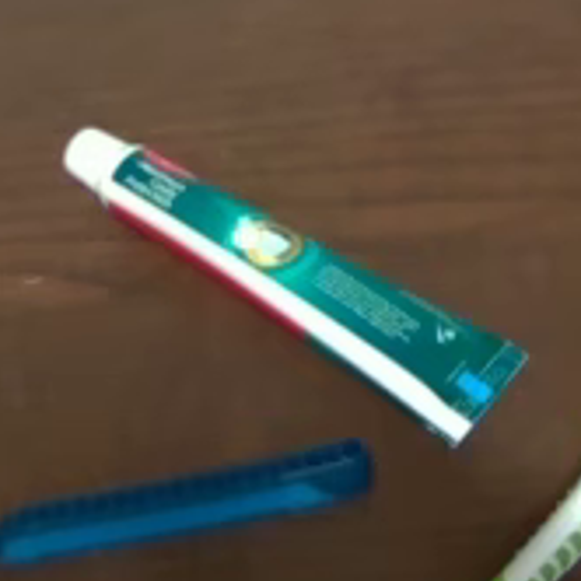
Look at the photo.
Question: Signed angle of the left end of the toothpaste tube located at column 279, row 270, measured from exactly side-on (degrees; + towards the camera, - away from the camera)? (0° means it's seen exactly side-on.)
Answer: -26

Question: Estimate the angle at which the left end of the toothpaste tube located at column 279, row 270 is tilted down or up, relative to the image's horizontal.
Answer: up by 32°

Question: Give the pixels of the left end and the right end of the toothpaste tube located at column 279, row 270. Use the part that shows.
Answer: column 72, row 142 and column 501, row 407

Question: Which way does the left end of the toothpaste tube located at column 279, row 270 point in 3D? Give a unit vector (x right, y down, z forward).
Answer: [-0.78, -0.47, 0.41]

